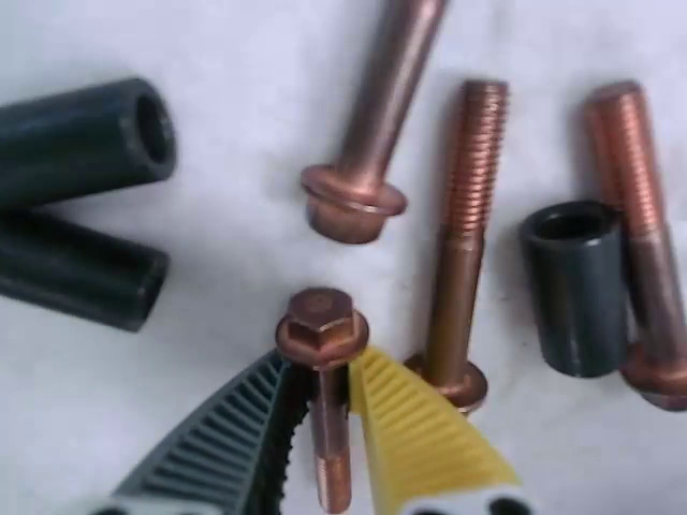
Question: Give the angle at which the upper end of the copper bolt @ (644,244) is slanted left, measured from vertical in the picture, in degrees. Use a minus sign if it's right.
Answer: 8

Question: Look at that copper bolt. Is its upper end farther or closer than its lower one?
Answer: closer

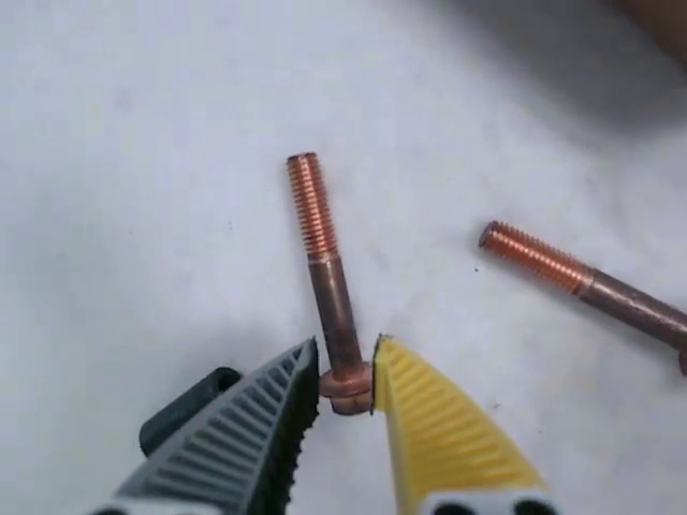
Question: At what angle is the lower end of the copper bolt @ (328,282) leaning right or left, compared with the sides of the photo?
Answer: 12° right

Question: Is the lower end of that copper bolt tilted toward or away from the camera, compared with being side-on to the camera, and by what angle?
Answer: 14° away from the camera

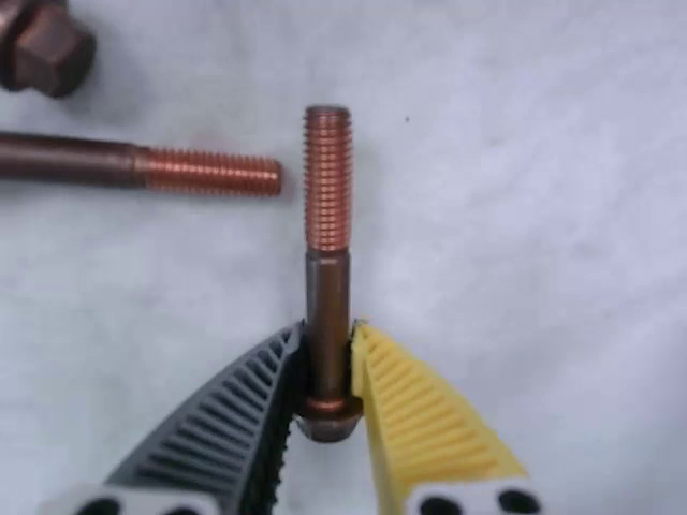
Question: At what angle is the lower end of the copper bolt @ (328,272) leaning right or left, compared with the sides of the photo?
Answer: 1° right

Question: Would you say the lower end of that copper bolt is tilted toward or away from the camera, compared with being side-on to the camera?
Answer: away from the camera

